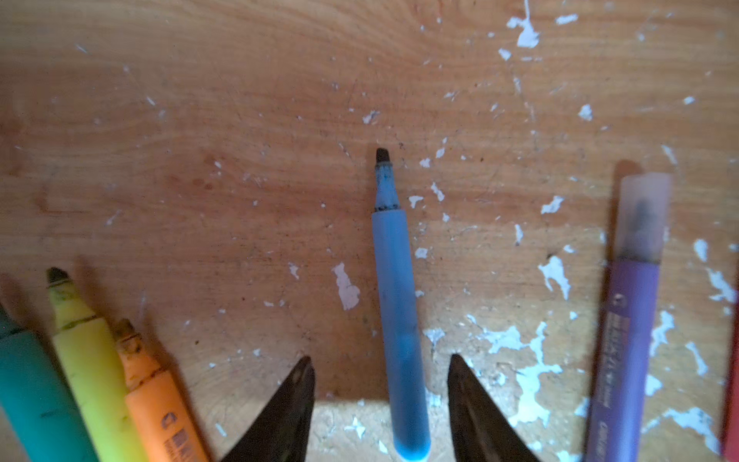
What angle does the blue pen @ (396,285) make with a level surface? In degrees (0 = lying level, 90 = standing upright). 0°.
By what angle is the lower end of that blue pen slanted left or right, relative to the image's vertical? 5° right.
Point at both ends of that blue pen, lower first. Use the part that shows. (413,460) and (383,148)
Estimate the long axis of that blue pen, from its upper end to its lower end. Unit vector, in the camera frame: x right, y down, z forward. x=0.10, y=1.00, z=-0.01
